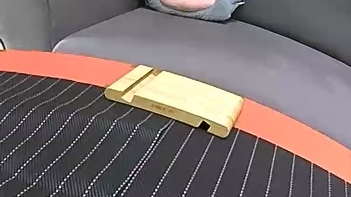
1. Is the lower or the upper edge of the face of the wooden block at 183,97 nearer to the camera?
the lower edge
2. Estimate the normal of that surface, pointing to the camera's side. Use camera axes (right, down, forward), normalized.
(0.15, -0.86, -0.48)
